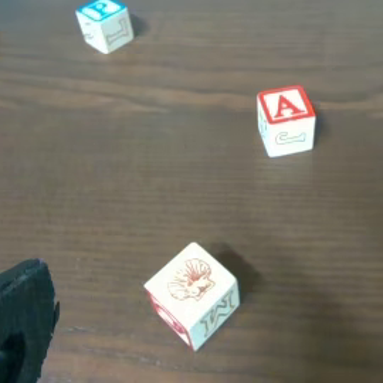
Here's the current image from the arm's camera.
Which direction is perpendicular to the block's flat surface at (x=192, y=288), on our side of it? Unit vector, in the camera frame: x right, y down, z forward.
[-0.12, -0.57, -0.81]
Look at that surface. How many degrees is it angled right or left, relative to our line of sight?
left by 8 deg
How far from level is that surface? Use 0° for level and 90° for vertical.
2 deg
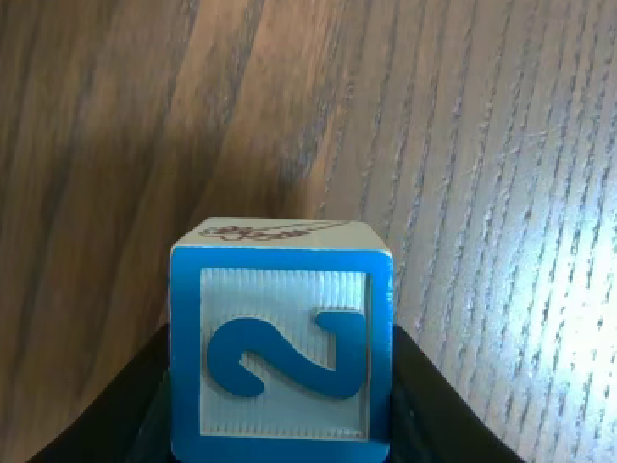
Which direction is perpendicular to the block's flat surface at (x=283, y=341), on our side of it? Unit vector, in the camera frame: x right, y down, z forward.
[0.02, 0.17, -0.99]
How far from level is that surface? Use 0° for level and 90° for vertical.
3 deg
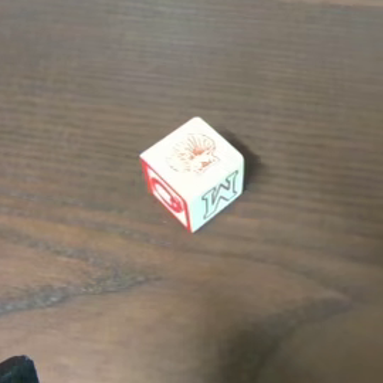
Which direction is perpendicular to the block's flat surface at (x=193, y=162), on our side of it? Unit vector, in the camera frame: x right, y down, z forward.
[-0.06, -0.50, -0.87]
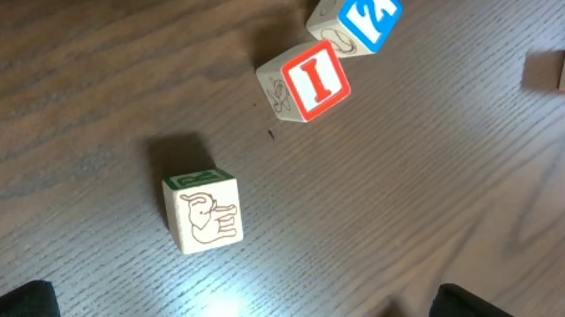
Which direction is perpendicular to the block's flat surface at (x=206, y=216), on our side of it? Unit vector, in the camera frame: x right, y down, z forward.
[0.45, 0.14, -0.88]
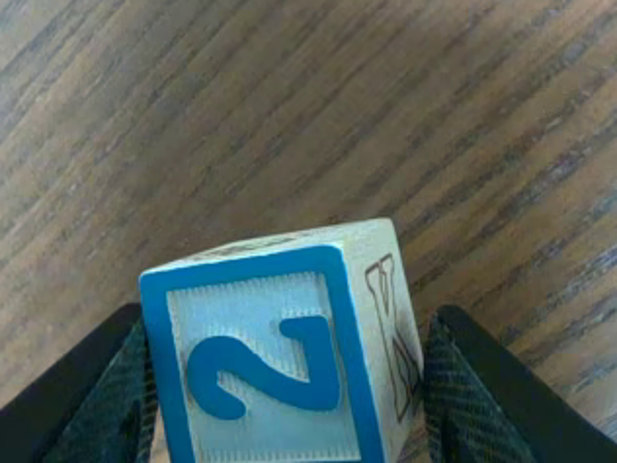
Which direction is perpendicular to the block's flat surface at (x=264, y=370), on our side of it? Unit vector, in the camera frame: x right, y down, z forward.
[-0.27, 0.12, -0.96]
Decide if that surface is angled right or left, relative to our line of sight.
left
